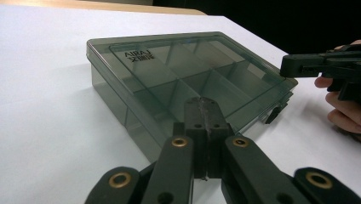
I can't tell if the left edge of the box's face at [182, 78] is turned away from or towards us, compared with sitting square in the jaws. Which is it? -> Towards us
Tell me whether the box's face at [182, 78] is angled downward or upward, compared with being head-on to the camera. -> Upward
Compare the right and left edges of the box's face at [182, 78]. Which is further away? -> The right edge
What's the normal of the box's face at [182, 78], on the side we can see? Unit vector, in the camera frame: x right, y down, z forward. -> (0.28, -0.73, -0.62)
